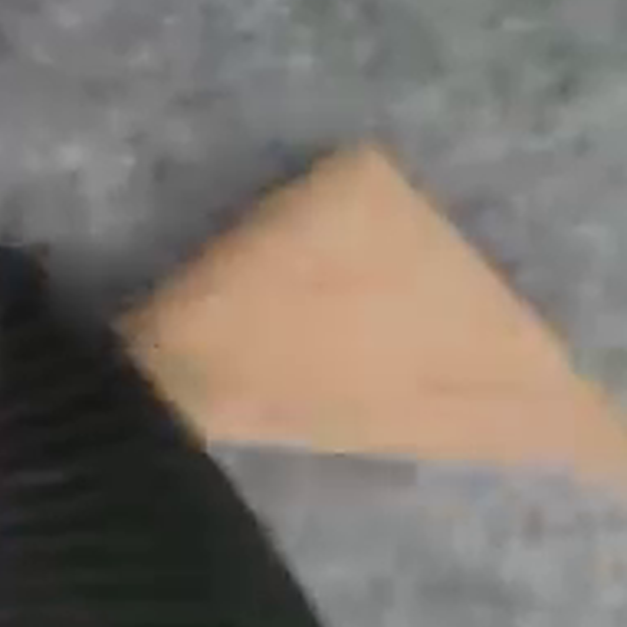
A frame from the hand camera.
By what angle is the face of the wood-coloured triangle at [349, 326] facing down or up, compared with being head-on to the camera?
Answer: 38° down
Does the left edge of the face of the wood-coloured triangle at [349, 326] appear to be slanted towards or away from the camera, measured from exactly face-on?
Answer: towards
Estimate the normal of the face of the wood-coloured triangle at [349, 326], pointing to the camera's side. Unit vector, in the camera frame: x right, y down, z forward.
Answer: x=0.36, y=0.56, z=-0.74
